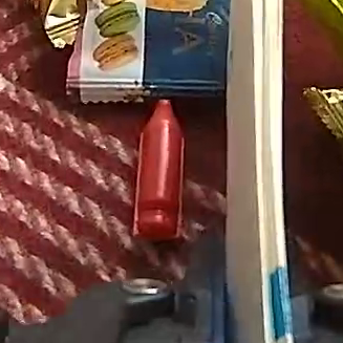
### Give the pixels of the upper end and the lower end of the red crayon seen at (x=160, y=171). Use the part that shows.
(x=165, y=99) and (x=155, y=243)

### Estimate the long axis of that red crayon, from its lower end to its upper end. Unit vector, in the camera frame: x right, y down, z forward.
[0.05, -0.82, 0.57]

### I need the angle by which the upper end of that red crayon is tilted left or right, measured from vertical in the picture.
right by 4 degrees

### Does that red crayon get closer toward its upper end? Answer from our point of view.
nope

